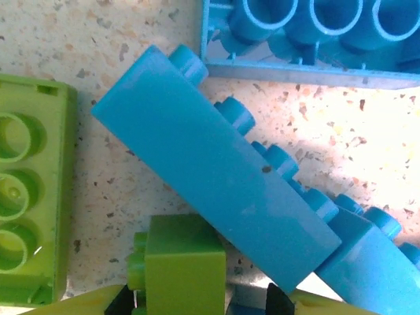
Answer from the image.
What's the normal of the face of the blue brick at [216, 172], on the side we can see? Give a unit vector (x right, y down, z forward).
x=0.13, y=0.12, z=-0.98
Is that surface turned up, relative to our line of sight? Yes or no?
No
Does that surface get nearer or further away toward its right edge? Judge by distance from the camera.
Further away
